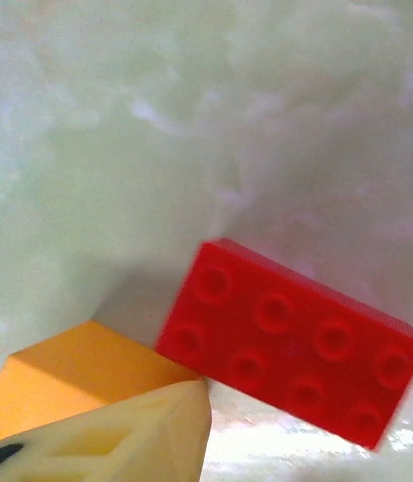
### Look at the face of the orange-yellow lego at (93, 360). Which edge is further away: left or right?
the right edge

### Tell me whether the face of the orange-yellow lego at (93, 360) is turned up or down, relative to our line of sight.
up

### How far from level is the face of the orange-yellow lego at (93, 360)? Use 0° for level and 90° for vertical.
90°

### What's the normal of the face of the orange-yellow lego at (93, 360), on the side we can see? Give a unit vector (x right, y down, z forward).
[0.44, -0.87, -0.20]

